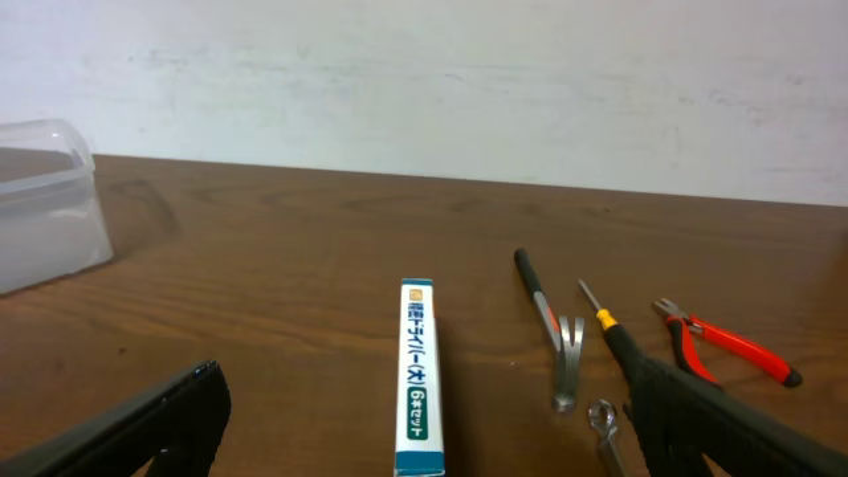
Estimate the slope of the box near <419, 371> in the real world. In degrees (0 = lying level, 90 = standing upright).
3 degrees.
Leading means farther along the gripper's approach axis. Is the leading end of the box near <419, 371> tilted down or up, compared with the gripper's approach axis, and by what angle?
Up by 4 degrees.
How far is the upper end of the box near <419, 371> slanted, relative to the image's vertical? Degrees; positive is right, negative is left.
-1
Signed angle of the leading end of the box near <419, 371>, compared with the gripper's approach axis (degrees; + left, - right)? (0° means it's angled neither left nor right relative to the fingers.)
2
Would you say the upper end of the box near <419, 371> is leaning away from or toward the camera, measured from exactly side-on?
Away.
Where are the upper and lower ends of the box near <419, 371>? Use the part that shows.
<416, 278> and <421, 476>
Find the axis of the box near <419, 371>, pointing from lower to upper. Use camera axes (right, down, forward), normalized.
(-0.03, -0.48, 0.88)
